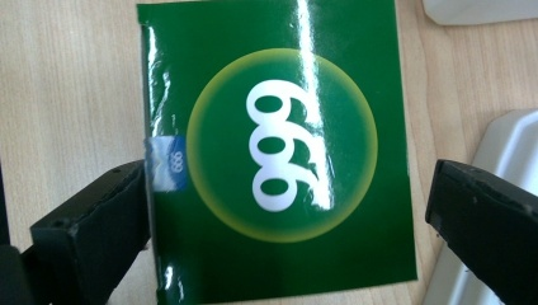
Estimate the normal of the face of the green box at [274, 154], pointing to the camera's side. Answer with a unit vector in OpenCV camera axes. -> x=0.04, y=-0.02, z=-1.00
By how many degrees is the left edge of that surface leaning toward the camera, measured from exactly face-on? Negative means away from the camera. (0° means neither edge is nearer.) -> 4
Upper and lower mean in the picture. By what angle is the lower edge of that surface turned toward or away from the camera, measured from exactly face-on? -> 1° toward
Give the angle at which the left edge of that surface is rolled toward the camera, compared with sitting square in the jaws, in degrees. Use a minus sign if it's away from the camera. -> 2
